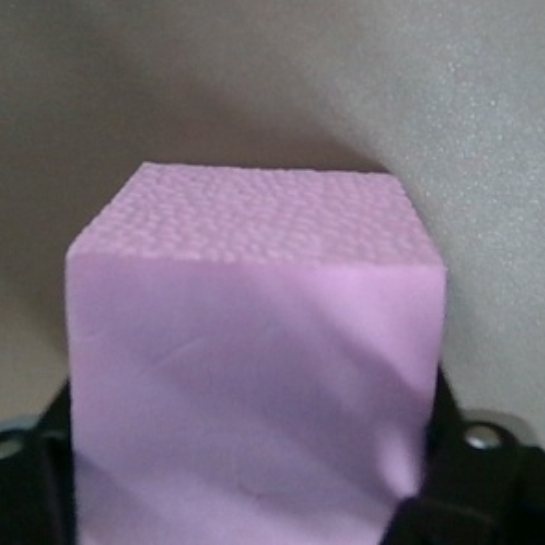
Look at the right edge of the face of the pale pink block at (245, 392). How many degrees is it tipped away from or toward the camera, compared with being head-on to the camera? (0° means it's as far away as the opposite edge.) 2 deg toward.
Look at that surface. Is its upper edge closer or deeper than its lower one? Closer.
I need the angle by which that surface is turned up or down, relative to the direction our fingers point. 4 deg down.
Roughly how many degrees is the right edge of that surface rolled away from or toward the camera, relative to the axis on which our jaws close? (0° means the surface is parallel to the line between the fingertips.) 2 deg away.
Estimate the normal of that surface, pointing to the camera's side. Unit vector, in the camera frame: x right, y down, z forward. x=0.00, y=0.40, z=-0.92
